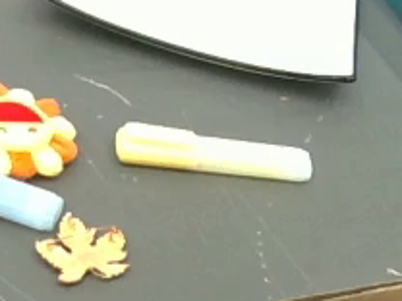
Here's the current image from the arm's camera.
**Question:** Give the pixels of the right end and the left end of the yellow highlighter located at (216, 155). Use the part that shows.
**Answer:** (312, 167) and (116, 143)

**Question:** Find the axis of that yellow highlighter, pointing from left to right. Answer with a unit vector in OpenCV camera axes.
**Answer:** [0.98, 0.09, 0.18]

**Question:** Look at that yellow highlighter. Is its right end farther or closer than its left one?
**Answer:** farther

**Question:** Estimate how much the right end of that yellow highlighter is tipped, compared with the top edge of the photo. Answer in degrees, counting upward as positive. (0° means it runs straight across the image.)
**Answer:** -7

